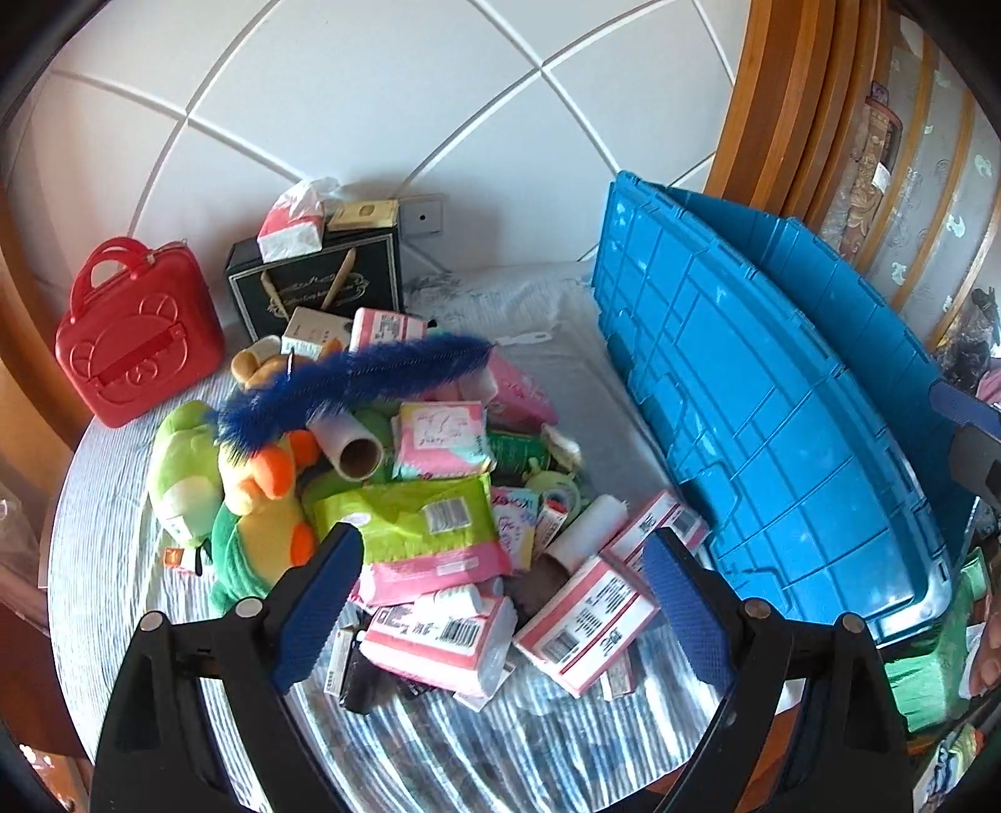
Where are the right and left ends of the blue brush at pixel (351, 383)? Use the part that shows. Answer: (491, 345) and (215, 429)
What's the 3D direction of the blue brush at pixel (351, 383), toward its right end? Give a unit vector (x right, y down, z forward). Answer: x=0.65, y=-0.28, z=0.70
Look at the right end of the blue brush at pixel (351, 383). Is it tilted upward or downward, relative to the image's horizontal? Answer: Up.
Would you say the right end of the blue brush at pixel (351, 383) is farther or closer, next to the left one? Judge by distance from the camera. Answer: Farther.
